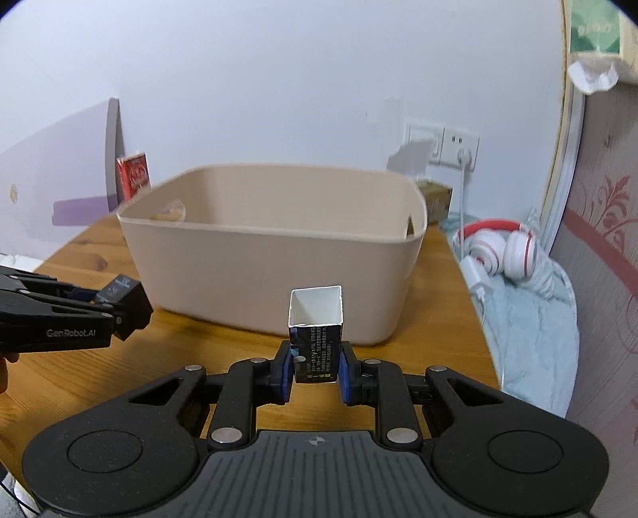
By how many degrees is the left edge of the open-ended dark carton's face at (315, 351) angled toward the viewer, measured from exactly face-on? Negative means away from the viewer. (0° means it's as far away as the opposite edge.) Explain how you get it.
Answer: Normal (right, down, forward): x=0.04, y=0.42, z=-0.91
Result: 2
